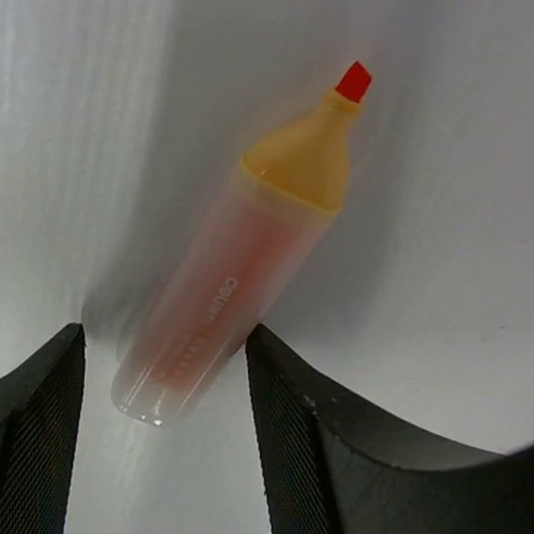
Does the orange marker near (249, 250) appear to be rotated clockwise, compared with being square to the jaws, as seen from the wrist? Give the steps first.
Ends: upper (367, 68); lower (137, 421)
Axis, lower to upper (right, down, forward): x=0.51, y=-0.75, z=-0.42
Fingers: x=-0.12, y=-0.77, z=0.63
Result: Yes.
